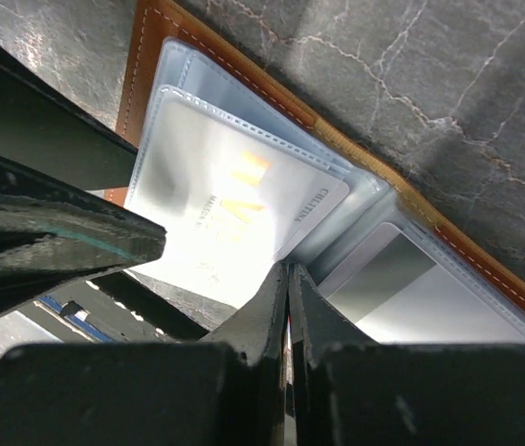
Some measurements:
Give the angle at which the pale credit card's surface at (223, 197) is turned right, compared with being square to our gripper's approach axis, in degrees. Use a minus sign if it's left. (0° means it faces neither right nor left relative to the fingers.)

-10

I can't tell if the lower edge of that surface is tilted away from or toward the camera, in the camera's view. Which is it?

Away

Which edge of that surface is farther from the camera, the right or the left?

Left

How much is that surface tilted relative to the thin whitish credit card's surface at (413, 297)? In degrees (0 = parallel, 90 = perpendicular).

12 degrees

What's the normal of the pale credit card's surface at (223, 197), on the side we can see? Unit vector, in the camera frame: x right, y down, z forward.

[-0.22, 0.72, -0.66]

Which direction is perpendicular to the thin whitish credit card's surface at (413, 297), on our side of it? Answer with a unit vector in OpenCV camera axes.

[-0.39, 0.60, -0.70]

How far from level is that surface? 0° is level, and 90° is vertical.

4 degrees

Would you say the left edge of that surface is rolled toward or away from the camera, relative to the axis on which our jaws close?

Away

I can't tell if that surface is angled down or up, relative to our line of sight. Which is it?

Down

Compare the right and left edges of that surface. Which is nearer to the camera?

Right

